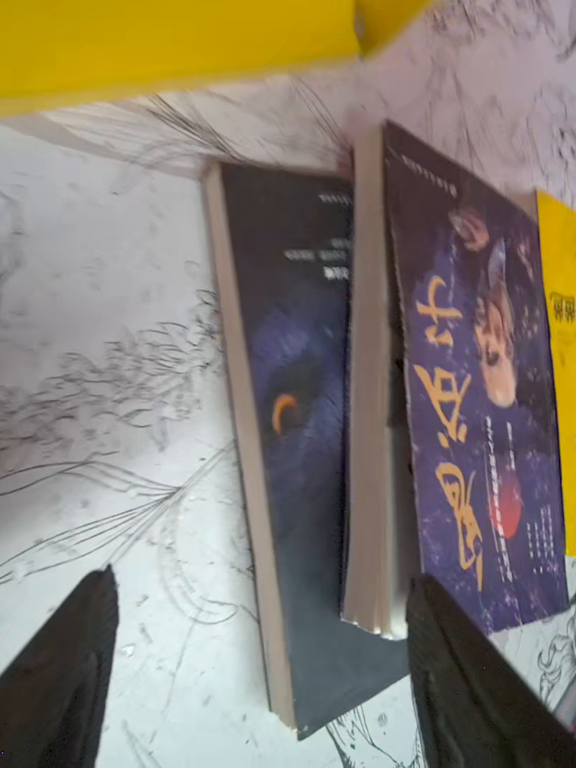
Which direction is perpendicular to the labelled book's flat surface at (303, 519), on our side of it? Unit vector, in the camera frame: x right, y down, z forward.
x=0.59, y=-0.17, z=-0.79
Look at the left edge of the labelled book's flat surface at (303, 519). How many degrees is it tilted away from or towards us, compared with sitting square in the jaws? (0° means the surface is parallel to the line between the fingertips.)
Towards us by 32°.
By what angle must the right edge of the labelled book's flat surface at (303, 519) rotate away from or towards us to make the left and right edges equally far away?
Turn it towards us by 38°.
